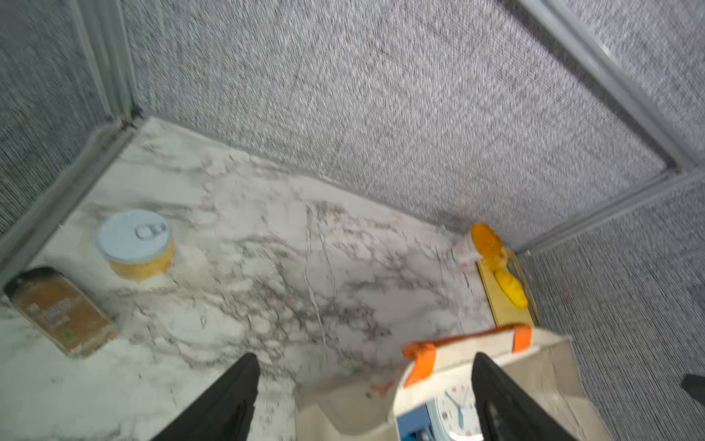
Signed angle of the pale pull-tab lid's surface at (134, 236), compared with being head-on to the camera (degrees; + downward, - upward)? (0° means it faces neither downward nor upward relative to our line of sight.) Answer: -29
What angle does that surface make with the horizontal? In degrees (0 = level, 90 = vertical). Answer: 2 deg
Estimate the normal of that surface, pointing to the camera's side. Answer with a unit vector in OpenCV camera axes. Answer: x=0.41, y=-0.51, z=-0.75
